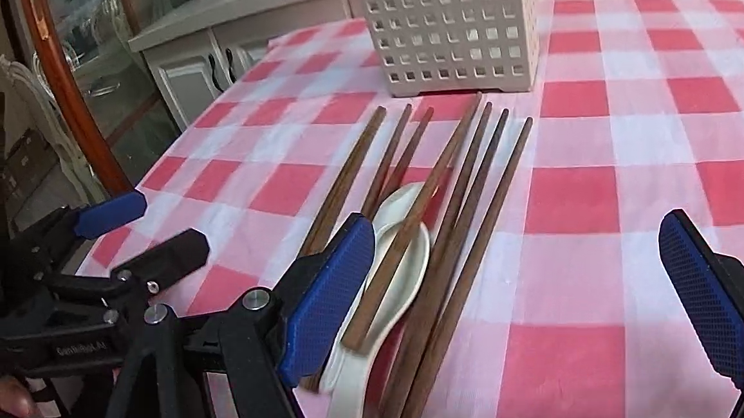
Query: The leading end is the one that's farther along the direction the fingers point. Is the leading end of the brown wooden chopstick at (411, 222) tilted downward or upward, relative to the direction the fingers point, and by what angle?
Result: Upward by 14°
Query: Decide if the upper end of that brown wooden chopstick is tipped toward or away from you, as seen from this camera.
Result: Away from me
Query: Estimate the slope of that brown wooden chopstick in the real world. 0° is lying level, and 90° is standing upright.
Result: 7°
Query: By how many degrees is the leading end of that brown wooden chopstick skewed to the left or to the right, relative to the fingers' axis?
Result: To the right by 10°
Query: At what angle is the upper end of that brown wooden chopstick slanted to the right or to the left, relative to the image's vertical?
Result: To the right by 28°
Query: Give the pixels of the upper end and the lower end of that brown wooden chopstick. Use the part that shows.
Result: (480, 95) and (346, 349)
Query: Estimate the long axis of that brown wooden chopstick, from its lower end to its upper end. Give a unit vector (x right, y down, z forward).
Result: (0.44, -0.65, 0.62)
